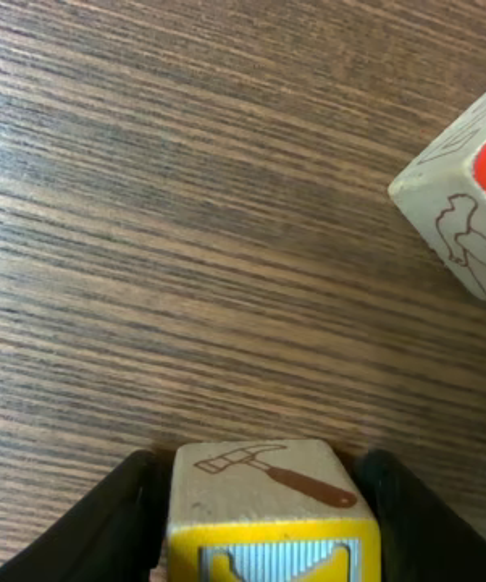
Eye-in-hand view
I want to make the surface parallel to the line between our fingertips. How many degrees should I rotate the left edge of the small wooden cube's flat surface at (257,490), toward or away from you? 0°
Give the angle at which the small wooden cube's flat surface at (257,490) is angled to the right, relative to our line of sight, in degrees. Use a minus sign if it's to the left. 0
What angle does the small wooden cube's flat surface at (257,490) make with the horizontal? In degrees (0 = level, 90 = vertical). 89°
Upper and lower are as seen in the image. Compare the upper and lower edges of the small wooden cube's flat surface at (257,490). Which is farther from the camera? upper
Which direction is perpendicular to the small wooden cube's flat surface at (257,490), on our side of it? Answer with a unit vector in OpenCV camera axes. x=0.00, y=-1.00, z=-0.09
